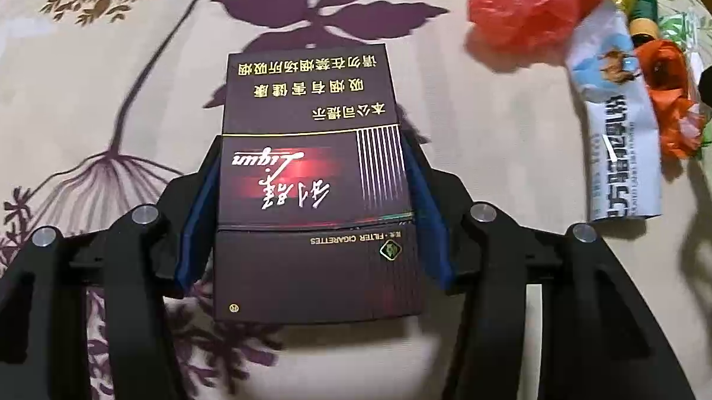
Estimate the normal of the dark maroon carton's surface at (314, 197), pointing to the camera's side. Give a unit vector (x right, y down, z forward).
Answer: (0.06, -0.27, -0.96)
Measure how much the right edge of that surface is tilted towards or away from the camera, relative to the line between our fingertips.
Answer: Towards by 4 deg
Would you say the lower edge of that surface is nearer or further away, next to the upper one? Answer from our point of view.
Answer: Nearer
